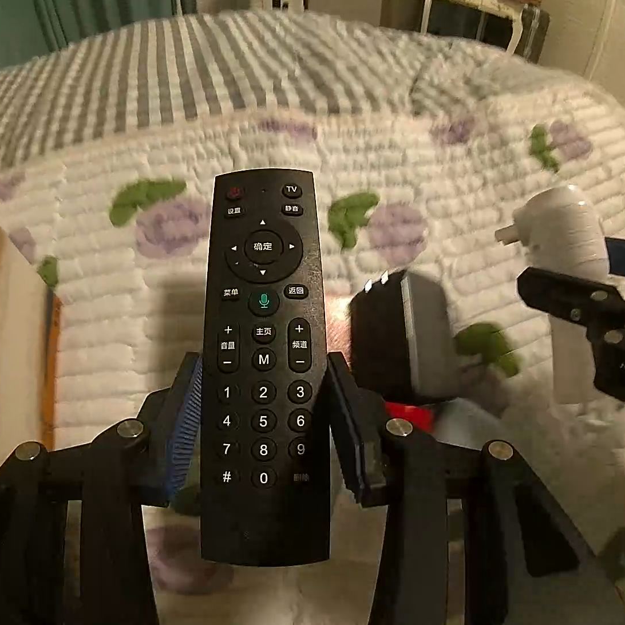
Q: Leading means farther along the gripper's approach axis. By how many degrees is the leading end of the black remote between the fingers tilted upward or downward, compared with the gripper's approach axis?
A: up by 49 deg
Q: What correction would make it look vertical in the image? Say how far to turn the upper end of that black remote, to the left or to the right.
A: 0 deg
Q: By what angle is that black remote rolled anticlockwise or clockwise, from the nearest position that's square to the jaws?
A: 0 deg
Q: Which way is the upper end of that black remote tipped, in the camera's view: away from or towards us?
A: away
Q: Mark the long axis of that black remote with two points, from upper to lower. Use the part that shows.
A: (263,169) and (266,566)
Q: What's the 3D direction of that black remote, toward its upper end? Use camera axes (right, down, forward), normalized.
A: (-0.06, -0.95, 0.32)
